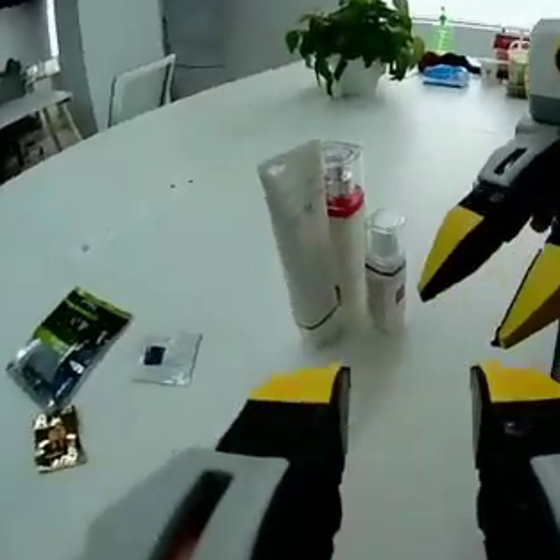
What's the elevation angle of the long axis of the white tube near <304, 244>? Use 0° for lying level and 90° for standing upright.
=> 87 deg
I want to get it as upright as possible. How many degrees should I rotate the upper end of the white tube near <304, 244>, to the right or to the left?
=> turn it to the right by 2 deg
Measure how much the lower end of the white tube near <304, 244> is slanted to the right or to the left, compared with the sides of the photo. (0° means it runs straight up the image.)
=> to the right by 10 deg
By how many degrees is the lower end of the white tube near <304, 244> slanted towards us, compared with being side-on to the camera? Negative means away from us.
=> -37
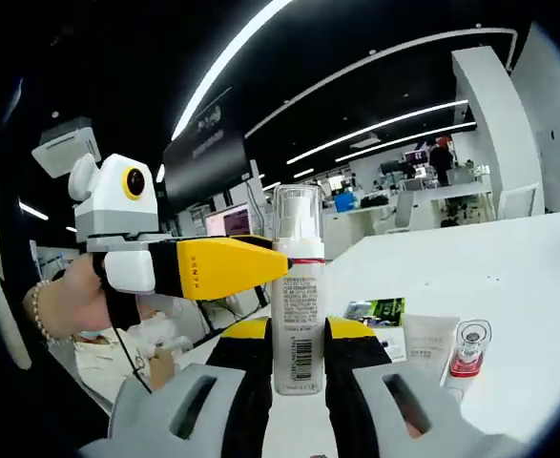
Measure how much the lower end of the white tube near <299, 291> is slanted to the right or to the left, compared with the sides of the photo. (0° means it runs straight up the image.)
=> to the left by 1 deg
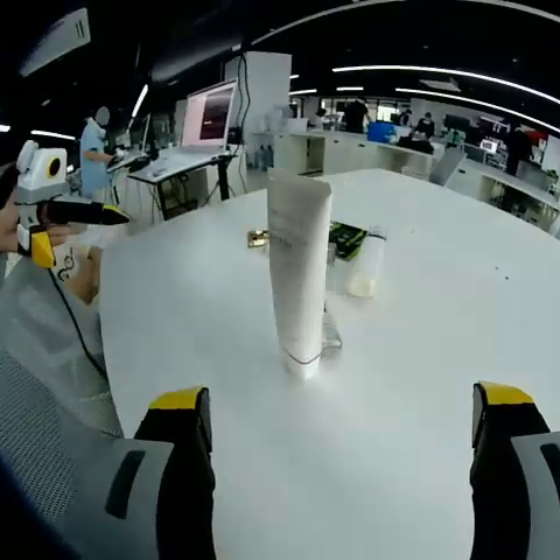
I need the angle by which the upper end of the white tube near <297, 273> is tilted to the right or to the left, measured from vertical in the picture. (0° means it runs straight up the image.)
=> to the left by 3 deg
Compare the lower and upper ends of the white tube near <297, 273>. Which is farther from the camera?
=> the lower end
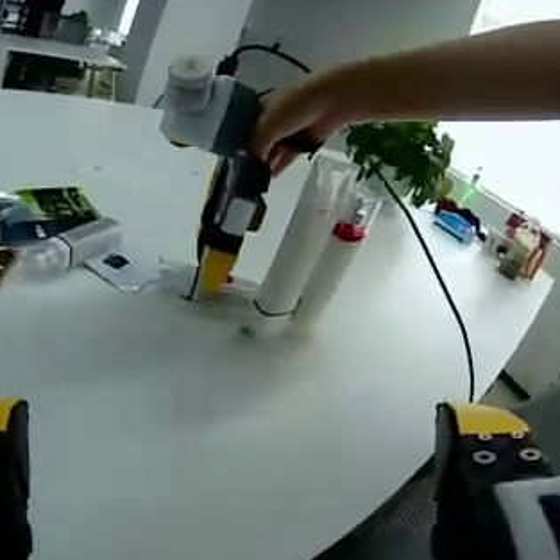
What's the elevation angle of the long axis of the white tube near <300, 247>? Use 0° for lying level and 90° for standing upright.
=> 88 deg
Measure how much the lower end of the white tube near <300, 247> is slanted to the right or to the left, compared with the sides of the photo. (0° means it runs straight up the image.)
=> to the left by 25 deg
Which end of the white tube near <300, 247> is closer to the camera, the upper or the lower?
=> the upper end
